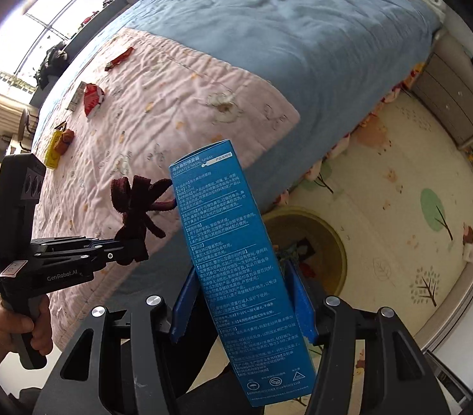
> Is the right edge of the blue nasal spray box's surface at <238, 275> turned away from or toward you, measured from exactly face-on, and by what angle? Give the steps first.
Normal (right, down, forward): [-0.19, -0.25, -0.95]
Result: 11 degrees toward.
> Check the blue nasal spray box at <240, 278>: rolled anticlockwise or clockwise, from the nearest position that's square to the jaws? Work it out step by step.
Ends: upper <199, 148>; lower <287, 402>
Axis, lower to upper (right, down, forward): [-0.31, -0.90, 0.30]
Fingers: [0.02, -0.22, 0.98]
Result: Anticlockwise.
